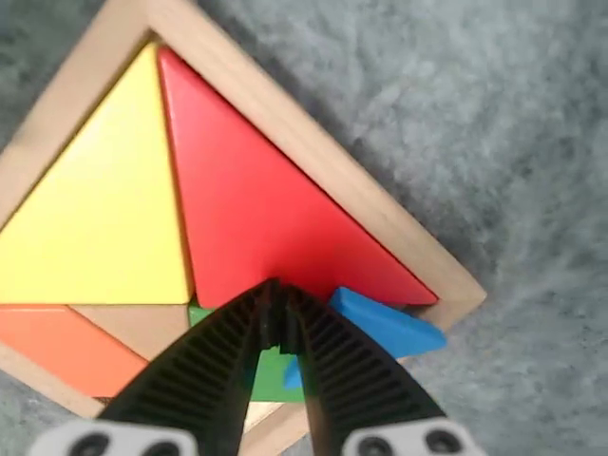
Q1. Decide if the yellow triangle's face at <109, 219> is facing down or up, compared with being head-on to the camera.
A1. Down.

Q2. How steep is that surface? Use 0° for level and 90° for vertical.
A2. 2 degrees.

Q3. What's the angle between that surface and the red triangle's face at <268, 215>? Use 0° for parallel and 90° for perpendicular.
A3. 1 degree.

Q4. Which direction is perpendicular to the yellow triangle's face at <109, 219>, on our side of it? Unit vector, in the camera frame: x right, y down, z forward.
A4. (-0.02, 0.40, -0.91)

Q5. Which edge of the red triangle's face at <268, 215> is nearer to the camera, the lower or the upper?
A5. The upper edge.

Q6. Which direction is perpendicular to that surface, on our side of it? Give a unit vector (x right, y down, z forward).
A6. (-0.01, 0.42, -0.91)

